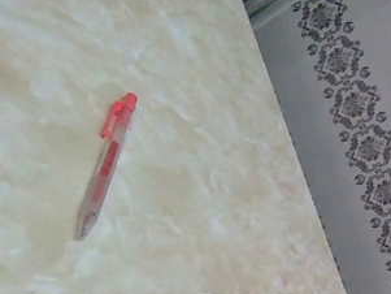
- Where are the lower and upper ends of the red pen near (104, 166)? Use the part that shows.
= (81, 240) and (128, 91)
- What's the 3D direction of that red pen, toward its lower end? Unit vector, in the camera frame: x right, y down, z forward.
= x=-0.16, y=0.67, z=-0.72
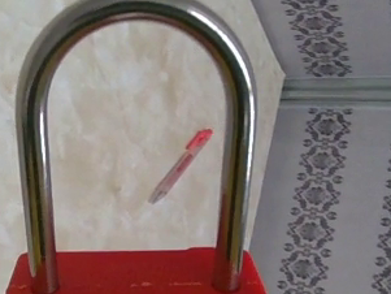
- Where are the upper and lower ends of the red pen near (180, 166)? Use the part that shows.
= (209, 128) and (151, 204)
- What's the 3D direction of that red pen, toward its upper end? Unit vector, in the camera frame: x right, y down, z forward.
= x=0.40, y=-0.54, z=0.74
